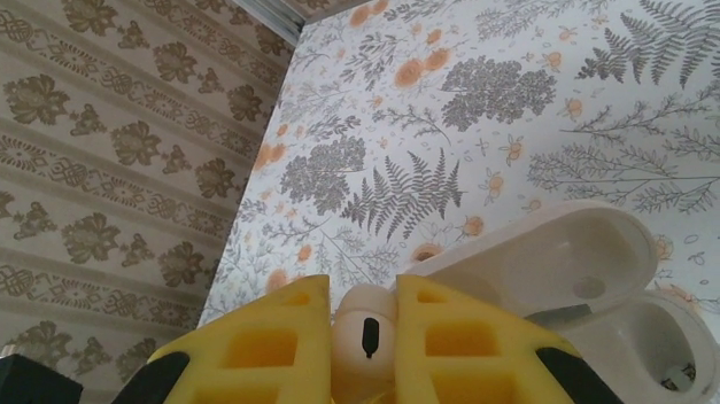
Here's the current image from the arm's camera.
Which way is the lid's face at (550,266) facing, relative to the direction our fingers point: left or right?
left
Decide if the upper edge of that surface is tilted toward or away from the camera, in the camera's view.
toward
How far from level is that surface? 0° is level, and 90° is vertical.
50 deg
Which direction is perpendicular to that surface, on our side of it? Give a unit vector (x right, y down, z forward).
x=-0.23, y=0.37, z=-0.90
